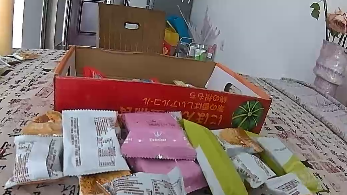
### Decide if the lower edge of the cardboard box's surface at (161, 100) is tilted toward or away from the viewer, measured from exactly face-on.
Away.

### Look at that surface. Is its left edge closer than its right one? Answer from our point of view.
Yes.

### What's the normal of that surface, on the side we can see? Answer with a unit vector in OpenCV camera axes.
(0.25, 0.40, -0.88)

